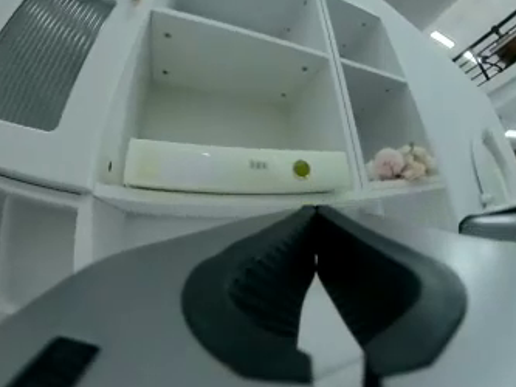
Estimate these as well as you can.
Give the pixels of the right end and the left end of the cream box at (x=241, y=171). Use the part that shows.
(x=350, y=173) and (x=124, y=160)
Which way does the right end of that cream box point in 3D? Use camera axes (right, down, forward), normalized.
(0.97, 0.02, 0.25)
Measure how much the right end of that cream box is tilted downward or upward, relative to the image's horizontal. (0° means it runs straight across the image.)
3 degrees down.
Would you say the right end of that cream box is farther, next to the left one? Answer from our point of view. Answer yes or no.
Yes.
